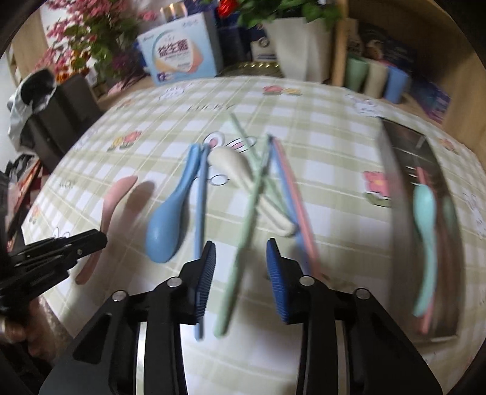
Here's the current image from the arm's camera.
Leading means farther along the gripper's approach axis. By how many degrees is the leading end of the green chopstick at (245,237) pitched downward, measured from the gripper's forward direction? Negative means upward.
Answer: -43
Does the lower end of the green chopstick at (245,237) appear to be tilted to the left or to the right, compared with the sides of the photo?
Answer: to the left
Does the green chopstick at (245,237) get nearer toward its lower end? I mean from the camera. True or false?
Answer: true
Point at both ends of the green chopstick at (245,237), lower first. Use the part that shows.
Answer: (218,337) and (269,136)
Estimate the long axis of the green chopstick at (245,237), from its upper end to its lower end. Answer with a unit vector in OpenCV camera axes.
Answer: (-0.23, 0.81, -0.53)
